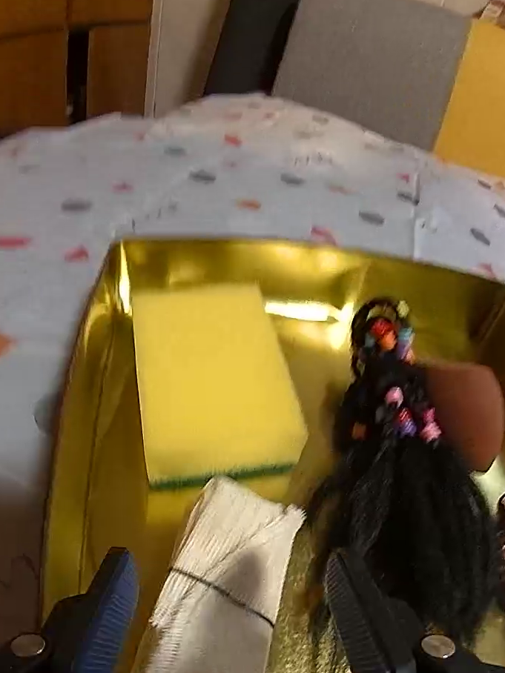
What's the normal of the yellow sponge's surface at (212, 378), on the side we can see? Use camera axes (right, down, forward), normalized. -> x=0.14, y=-0.68, z=-0.72
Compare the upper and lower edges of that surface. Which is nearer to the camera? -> lower
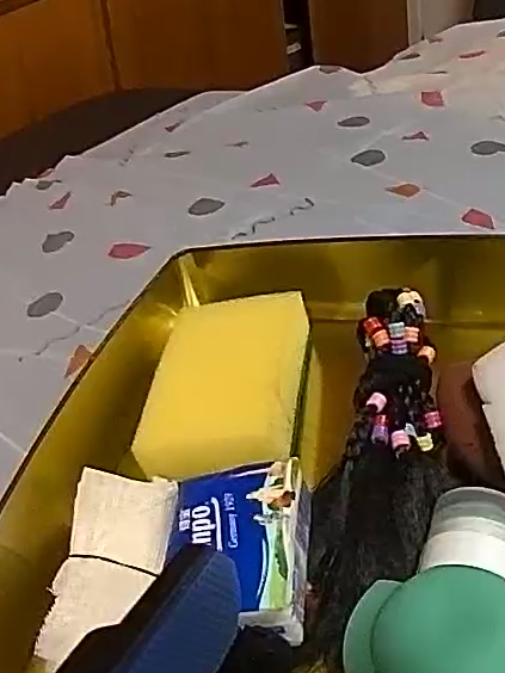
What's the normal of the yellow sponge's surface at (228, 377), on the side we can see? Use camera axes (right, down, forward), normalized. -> x=-0.27, y=-0.74, z=-0.62
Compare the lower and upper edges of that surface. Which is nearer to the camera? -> lower
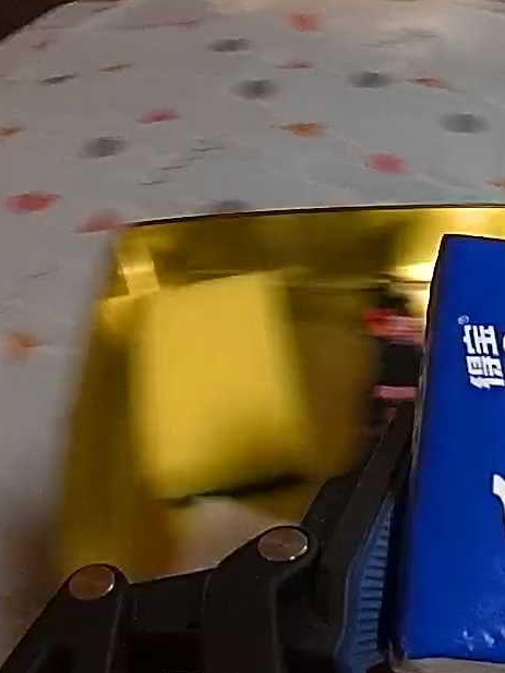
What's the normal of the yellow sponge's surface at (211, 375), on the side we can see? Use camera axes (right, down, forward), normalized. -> x=-0.13, y=-0.58, z=-0.80
